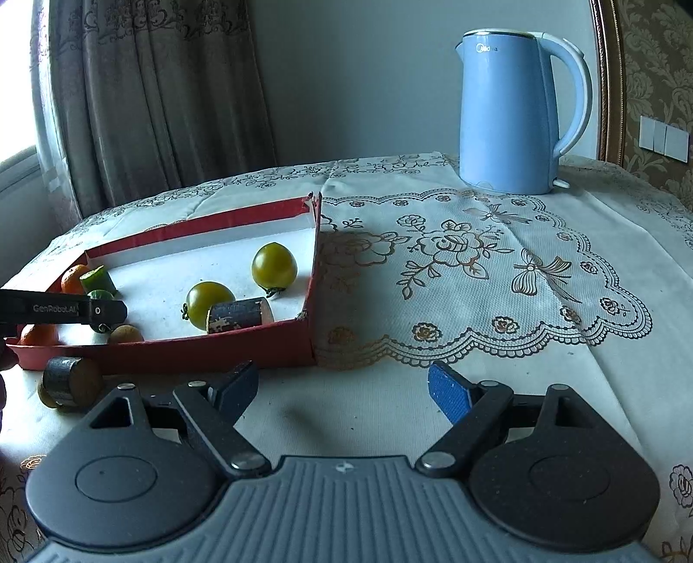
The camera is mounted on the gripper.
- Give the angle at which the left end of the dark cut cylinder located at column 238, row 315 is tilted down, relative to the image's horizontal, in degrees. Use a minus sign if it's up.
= 10
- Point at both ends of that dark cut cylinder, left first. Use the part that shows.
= column 205, row 321 and column 271, row 309
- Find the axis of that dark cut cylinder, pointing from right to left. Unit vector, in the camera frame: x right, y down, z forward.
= x=-0.98, y=0.18, z=-0.11
